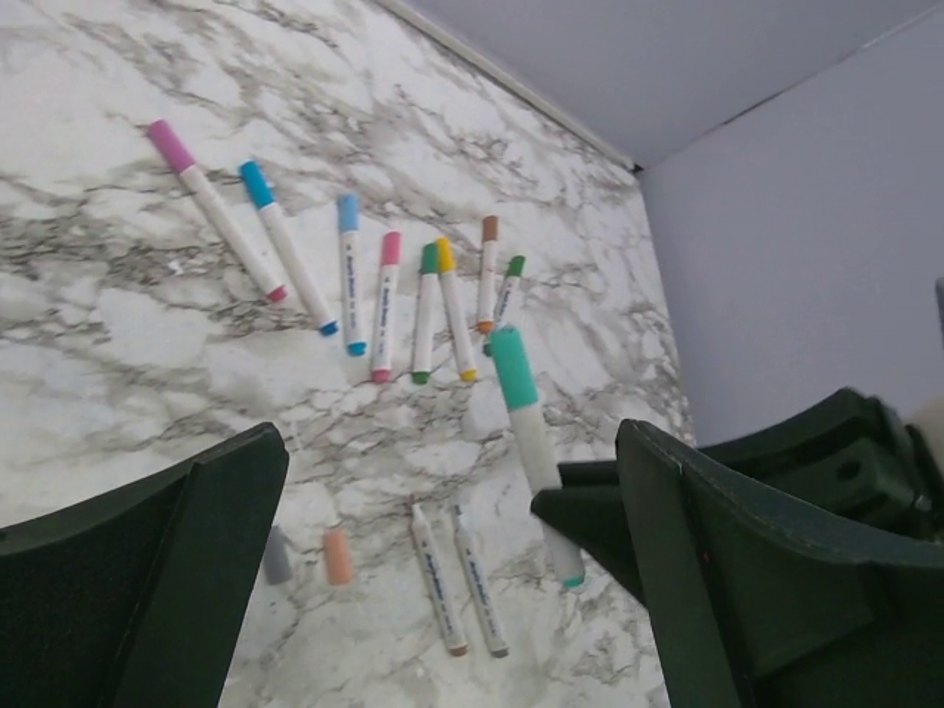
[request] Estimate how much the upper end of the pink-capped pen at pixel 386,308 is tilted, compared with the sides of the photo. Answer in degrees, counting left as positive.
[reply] -4
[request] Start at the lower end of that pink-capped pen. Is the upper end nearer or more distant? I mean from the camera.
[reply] more distant
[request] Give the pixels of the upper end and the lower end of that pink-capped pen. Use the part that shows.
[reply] 392,231 and 380,383
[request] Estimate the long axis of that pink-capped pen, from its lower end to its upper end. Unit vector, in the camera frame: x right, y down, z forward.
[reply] x=0.01, y=-0.91, z=0.42
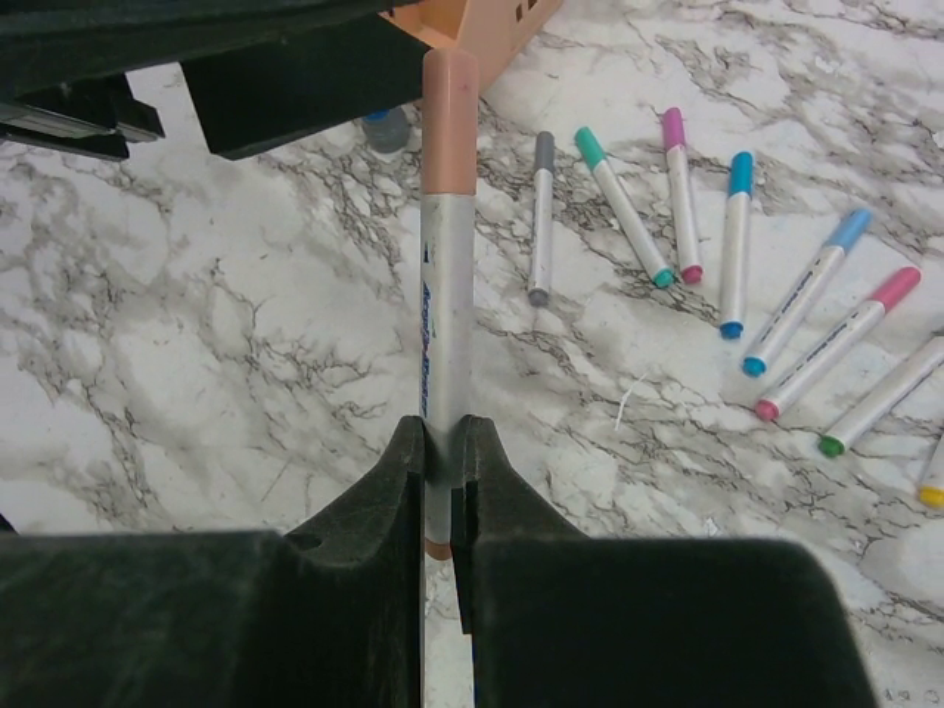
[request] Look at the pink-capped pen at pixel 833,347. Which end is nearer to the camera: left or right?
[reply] the left end
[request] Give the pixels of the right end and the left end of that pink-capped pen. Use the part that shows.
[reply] 916,268 and 759,416
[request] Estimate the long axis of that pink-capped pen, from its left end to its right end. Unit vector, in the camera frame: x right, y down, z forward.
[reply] x=0.76, y=-0.65, z=0.09
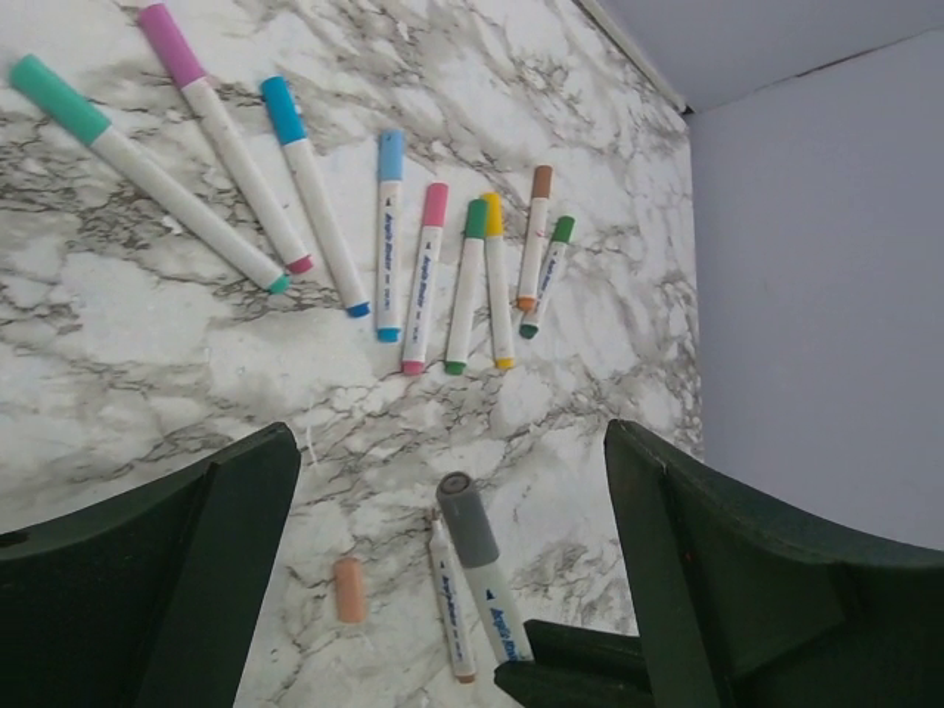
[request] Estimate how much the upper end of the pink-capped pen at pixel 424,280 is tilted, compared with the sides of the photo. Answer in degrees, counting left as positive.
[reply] -8
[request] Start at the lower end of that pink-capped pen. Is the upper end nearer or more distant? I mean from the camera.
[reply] more distant
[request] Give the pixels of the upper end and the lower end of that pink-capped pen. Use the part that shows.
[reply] 438,182 and 411,375
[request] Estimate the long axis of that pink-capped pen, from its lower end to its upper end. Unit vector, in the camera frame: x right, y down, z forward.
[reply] x=0.11, y=-0.96, z=0.26
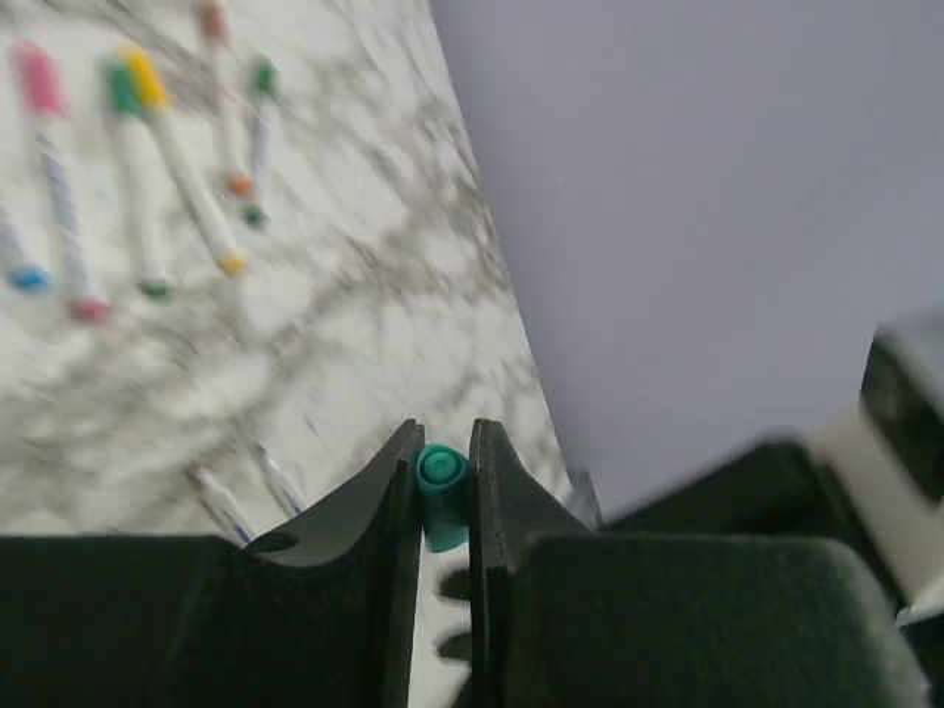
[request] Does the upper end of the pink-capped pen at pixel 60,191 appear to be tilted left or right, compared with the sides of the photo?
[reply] left
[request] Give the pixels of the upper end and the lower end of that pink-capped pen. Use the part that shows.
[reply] 29,43 and 85,320
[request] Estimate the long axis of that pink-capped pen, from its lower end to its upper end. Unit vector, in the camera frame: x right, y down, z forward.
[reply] x=-0.21, y=-0.98, z=0.04
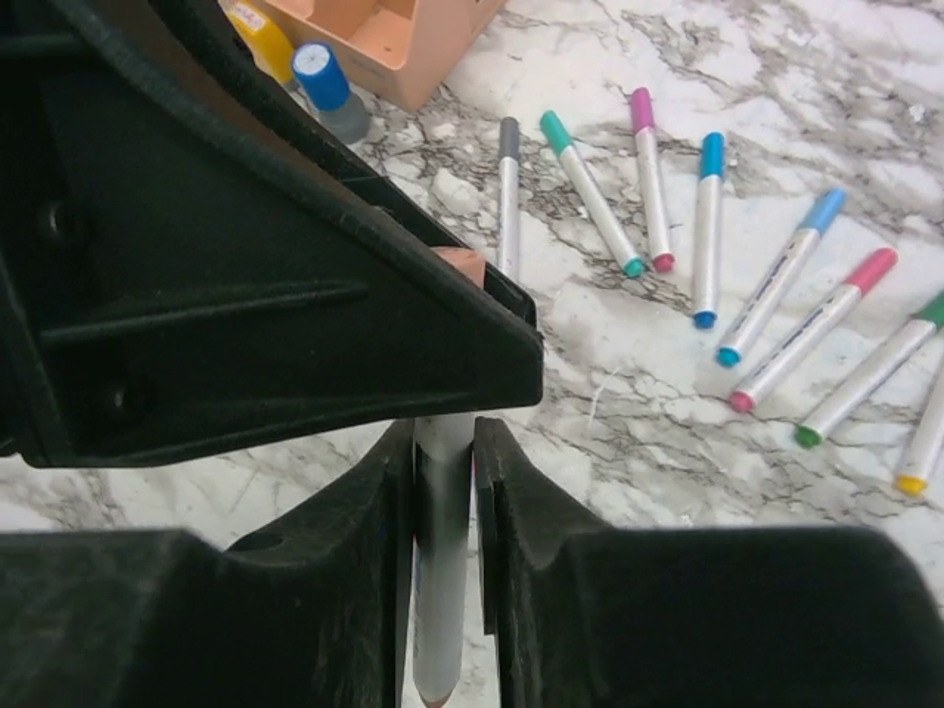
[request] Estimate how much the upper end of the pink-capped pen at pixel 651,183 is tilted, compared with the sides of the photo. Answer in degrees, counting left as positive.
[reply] 8
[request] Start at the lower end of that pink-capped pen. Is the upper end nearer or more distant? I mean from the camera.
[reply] more distant
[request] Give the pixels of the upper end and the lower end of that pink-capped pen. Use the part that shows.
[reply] 638,88 and 664,272
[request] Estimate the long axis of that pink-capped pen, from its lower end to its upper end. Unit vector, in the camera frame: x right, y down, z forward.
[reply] x=-0.04, y=-0.96, z=0.26
